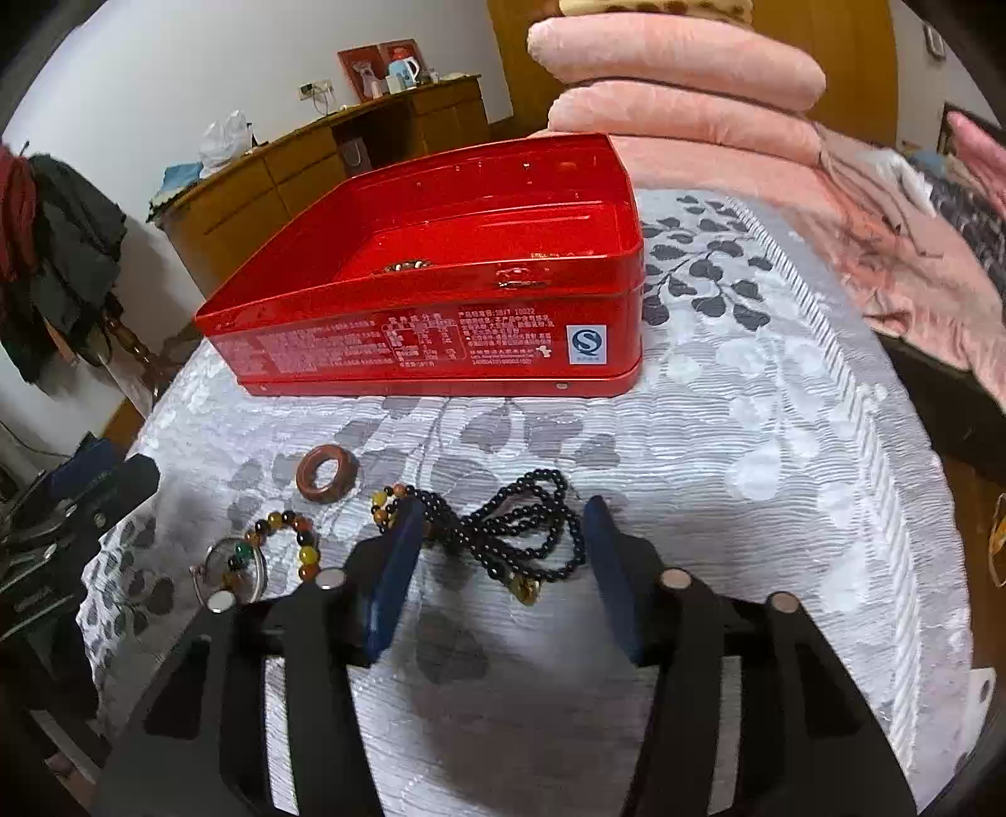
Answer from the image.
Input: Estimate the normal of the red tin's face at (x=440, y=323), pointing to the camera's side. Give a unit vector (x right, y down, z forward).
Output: x=-0.17, y=0.77, z=-0.62
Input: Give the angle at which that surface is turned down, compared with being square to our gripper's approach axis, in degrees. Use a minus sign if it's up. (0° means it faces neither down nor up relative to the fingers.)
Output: 37
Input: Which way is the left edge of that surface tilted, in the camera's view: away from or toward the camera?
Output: Away.
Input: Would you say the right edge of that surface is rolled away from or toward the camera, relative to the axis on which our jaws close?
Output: Toward.
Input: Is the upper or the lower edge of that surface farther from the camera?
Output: Lower.
